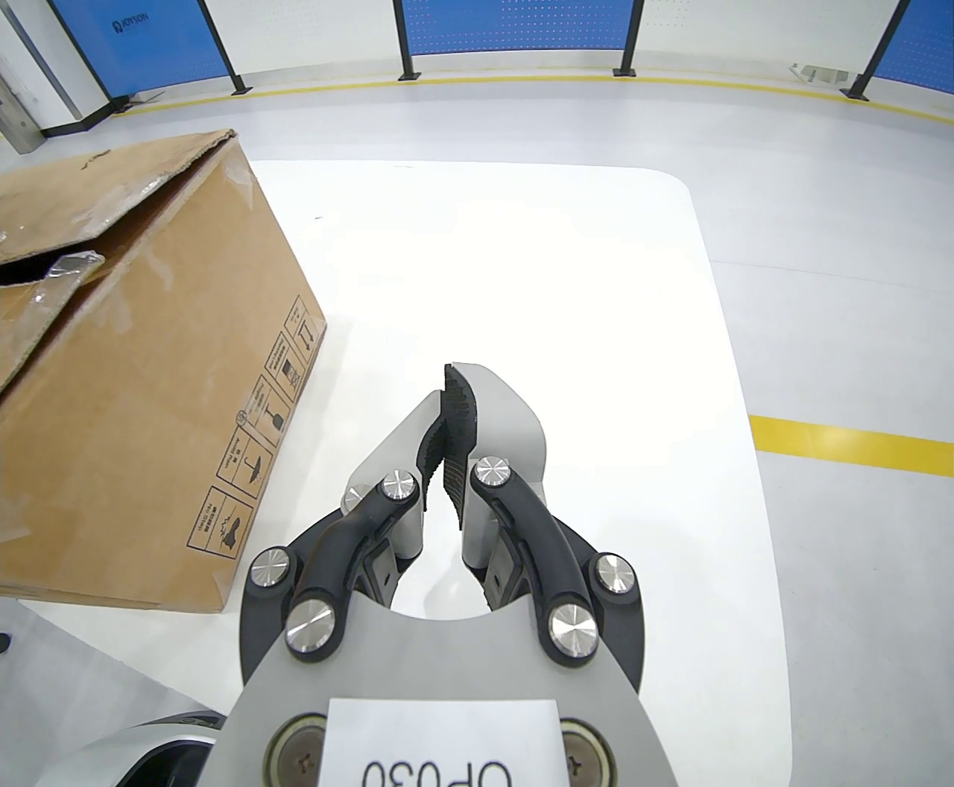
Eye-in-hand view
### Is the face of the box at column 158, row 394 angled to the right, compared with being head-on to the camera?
Yes.

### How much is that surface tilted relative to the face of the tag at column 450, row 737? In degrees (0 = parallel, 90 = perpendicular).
87 degrees.

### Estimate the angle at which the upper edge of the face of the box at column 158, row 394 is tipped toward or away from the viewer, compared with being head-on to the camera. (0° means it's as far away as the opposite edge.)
3 degrees toward the viewer.

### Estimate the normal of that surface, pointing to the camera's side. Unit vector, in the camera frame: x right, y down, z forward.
(1.00, 0.04, -0.06)

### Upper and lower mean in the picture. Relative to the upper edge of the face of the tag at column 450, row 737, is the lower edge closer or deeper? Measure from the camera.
Closer.

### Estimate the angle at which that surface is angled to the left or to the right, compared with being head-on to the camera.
1 degree to the right.

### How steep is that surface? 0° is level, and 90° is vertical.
25 degrees.

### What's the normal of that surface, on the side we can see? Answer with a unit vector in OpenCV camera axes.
(0.04, -0.83, -0.56)

